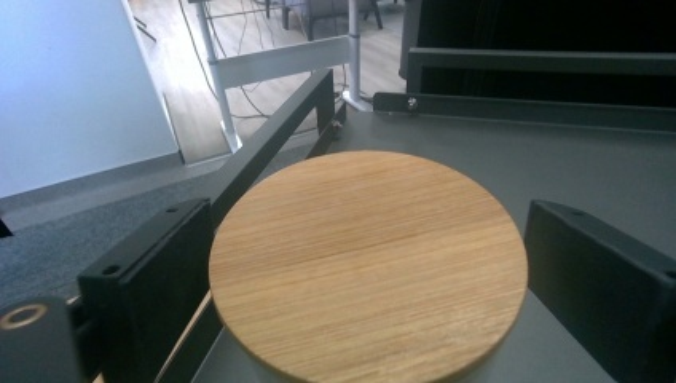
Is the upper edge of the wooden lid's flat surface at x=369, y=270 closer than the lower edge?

nope

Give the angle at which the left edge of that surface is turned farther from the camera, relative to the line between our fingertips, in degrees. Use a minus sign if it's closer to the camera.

3

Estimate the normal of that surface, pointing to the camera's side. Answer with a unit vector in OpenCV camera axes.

(-0.05, -0.78, -0.62)

